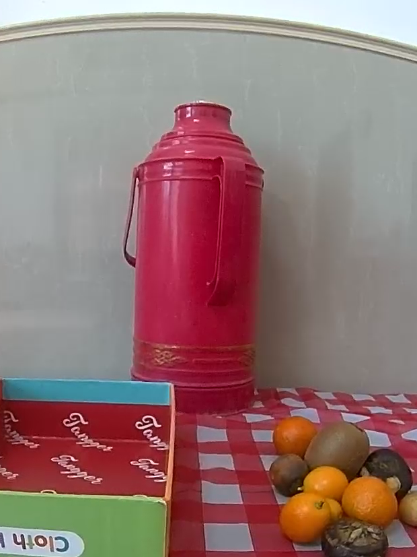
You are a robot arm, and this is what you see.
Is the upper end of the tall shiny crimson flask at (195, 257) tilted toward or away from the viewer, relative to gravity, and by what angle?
0°
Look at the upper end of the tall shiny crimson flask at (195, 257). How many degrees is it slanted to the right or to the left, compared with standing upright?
left by 3°
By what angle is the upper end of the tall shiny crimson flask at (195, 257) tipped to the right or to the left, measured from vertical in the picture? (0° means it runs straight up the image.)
left by 1°
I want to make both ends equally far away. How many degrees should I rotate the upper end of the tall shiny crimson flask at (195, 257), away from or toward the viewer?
0°
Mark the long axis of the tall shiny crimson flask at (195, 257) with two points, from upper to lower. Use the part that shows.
(193, 102) and (197, 414)
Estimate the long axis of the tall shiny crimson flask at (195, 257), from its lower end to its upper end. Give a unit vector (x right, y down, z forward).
[-0.01, -1.00, -0.04]
